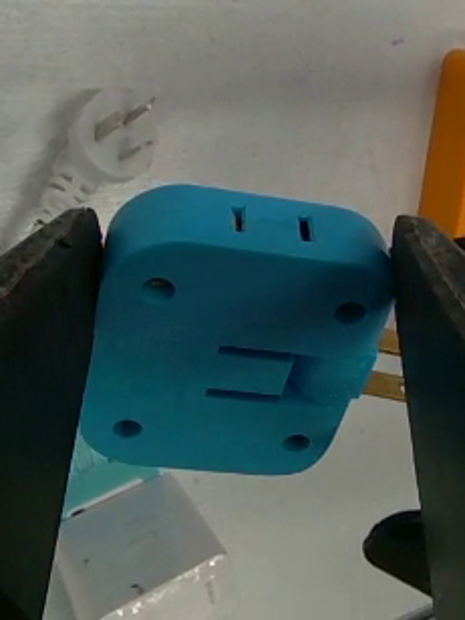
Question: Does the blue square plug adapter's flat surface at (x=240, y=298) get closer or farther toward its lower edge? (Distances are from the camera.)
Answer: farther

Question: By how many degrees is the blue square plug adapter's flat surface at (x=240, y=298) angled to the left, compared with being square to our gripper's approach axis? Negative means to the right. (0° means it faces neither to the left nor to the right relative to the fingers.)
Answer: -4

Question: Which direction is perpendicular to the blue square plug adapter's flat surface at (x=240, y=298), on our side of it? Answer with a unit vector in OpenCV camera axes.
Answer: [0.02, 0.71, -0.70]

